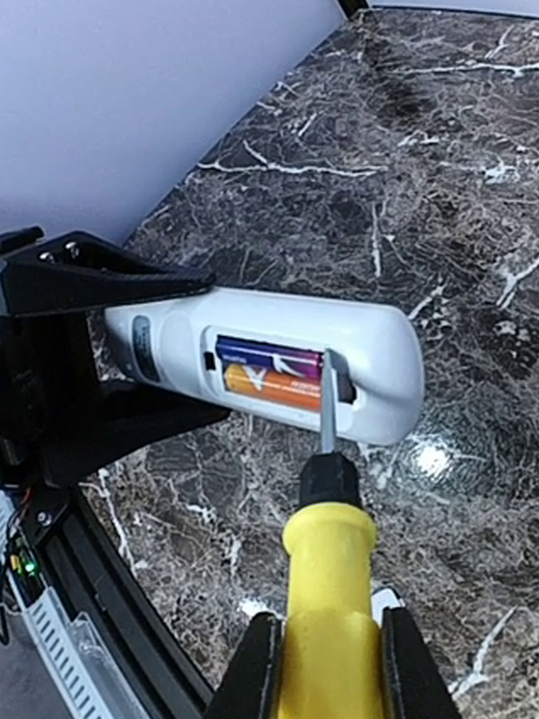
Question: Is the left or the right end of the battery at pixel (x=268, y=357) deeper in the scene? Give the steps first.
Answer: Ends: right (x=321, y=366); left (x=215, y=348)
Axis, left to right (right, down, forward): x=0.79, y=0.14, z=-0.60
Result: the left end

